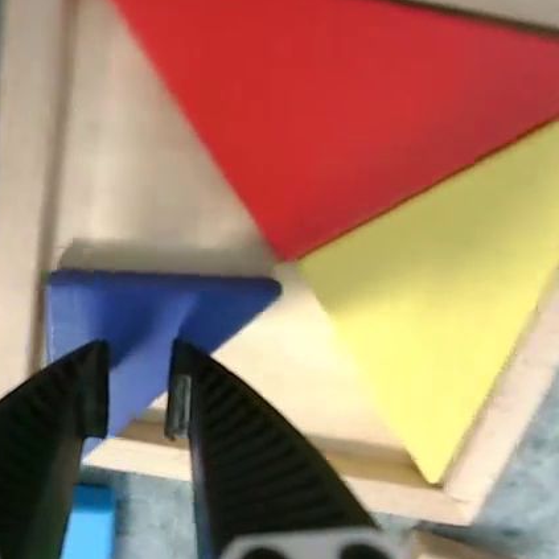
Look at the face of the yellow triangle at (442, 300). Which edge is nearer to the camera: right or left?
The left edge
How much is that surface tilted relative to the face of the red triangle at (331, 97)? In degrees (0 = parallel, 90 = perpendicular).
1°
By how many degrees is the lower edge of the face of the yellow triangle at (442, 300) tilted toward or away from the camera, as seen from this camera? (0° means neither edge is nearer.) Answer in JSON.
{"direction": "away", "degrees": 31}
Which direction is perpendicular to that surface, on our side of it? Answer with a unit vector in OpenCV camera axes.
[0.16, 0.46, -0.88]
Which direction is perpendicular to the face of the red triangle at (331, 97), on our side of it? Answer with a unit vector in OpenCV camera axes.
[0.16, 0.44, -0.88]
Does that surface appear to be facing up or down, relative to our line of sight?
Down
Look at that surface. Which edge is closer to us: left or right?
The left edge
